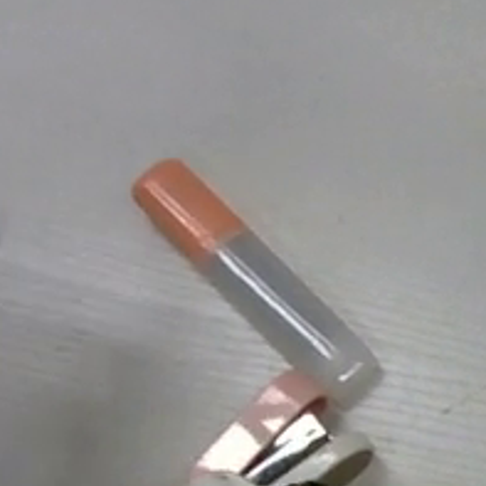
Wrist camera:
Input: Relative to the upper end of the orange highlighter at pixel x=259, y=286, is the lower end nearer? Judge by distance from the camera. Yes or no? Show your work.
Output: Ends: lower x=361, y=393; upper x=147, y=170
Axis, upper to lower (right, down, forward): x=0.62, y=0.68, z=-0.38
Result: yes
